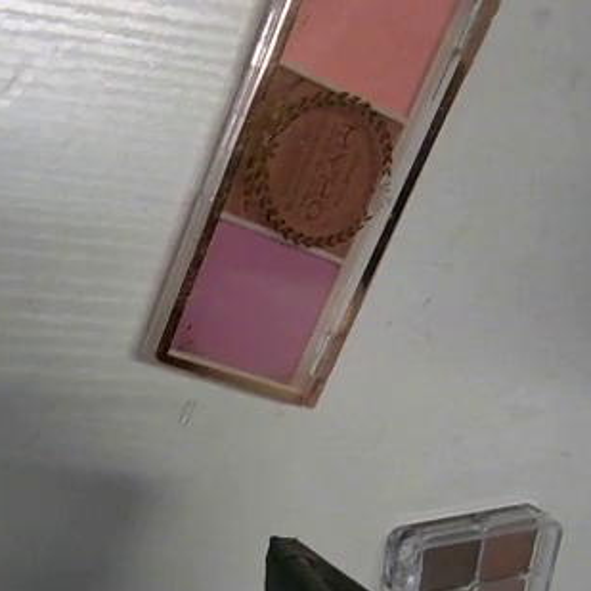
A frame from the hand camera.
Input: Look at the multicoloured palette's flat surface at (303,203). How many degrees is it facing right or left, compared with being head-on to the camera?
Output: 26° right
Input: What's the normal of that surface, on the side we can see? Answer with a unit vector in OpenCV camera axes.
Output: (0.43, 0.20, -0.88)
